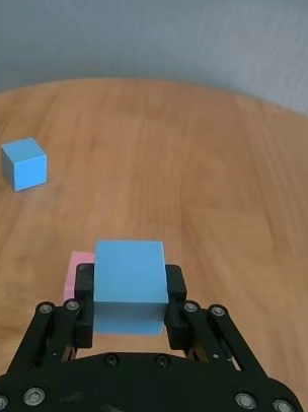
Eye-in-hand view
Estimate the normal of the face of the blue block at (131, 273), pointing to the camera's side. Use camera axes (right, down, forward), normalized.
[0.09, -0.67, -0.74]
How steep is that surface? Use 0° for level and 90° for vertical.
7 deg.
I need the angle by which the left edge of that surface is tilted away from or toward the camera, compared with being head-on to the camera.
Toward by 4 deg.
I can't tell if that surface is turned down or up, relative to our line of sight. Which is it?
Up.
